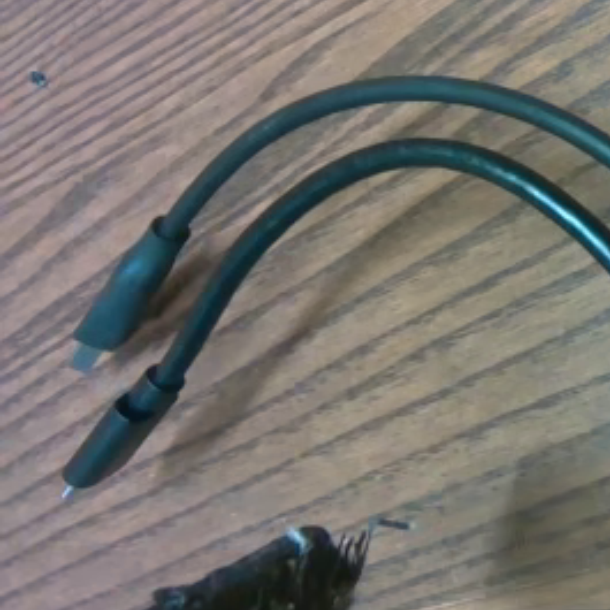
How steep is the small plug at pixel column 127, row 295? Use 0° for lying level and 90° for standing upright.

2°

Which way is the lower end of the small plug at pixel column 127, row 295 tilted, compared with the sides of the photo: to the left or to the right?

To the left

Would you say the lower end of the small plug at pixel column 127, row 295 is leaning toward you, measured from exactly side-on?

Nope

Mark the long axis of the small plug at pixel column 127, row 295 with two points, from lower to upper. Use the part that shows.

column 78, row 368 and column 173, row 225

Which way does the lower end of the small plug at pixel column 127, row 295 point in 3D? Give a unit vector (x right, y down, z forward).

(-0.46, 0.71, 0.53)

